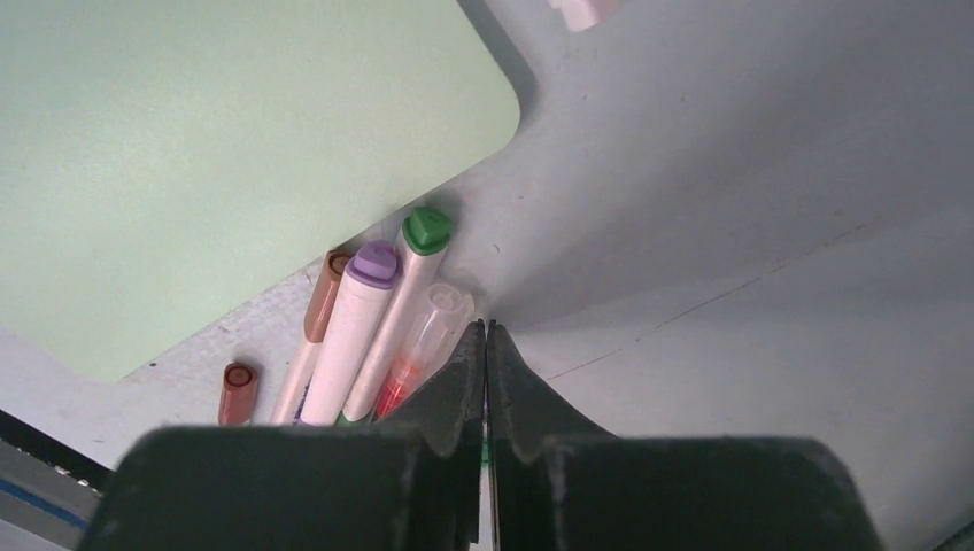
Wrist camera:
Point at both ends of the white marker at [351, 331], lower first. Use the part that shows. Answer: [315, 427] and [384, 241]
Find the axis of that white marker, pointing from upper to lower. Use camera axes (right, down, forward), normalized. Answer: [-0.39, 0.66, 0.64]
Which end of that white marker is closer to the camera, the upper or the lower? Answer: Upper
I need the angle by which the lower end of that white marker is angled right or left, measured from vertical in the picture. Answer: 20 degrees left
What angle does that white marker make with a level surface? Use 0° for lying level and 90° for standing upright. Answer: 1 degree
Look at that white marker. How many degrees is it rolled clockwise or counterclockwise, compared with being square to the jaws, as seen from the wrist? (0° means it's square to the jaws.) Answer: 23 degrees clockwise
